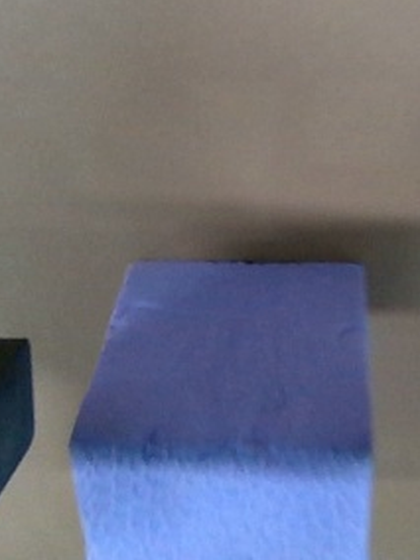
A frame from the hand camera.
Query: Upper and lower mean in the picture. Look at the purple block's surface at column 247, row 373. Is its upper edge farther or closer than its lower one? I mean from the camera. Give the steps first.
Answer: Normal (right, down, forward): (-0.04, -0.81, -0.59)
Result: farther
